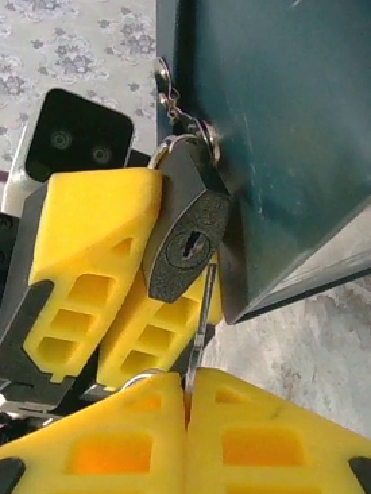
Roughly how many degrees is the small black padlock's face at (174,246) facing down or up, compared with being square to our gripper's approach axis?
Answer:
Down by 5 degrees
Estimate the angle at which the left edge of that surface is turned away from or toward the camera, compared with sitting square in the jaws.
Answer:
Toward by 11 degrees
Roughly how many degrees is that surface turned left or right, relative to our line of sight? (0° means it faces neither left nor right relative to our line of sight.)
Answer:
Right by 14 degrees
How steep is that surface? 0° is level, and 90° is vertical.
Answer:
79 degrees
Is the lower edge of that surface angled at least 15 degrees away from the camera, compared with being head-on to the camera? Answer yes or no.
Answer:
Yes
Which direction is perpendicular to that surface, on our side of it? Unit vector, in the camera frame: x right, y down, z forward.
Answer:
x=0.21, y=0.56, z=-0.80
